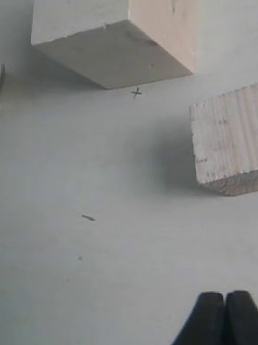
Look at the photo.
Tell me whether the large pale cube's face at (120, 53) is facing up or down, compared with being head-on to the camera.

down

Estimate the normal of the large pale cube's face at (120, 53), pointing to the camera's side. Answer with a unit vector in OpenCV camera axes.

x=-0.07, y=0.98, z=-0.20

